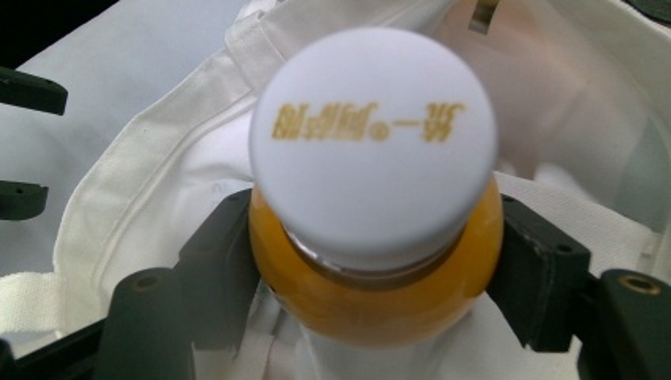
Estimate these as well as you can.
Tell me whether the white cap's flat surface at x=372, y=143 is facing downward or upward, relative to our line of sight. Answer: Upward.
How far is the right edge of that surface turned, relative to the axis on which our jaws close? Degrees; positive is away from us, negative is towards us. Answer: -6
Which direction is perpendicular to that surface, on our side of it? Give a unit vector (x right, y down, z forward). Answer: [-0.09, -0.24, -0.97]
